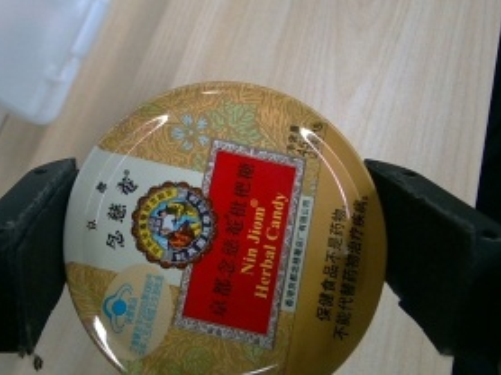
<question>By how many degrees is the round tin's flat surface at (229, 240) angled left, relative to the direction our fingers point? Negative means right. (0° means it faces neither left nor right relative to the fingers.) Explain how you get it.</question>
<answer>Normal (right, down, forward): [0.14, -0.04, -0.99]
Fingers: [-0.16, -0.37, 0.92]
Result: 1</answer>
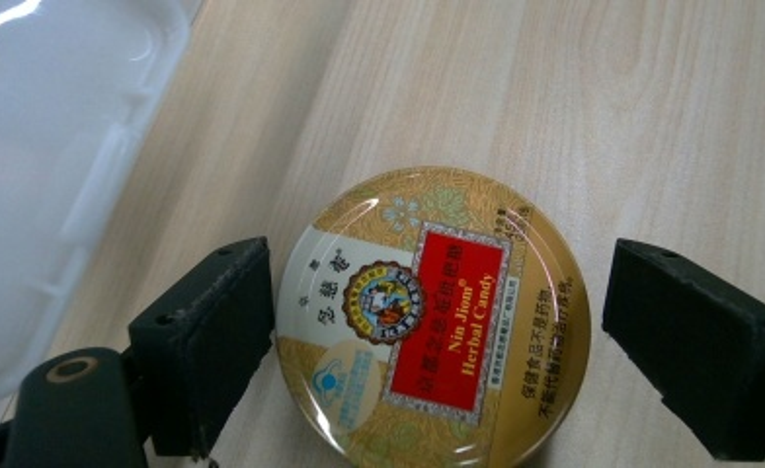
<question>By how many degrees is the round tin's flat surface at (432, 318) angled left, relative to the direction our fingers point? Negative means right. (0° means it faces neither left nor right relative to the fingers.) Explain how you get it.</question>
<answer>Normal (right, down, forward): [-0.02, -0.22, -0.98]
Fingers: [0.04, -0.30, 0.95]
Result: -2</answer>
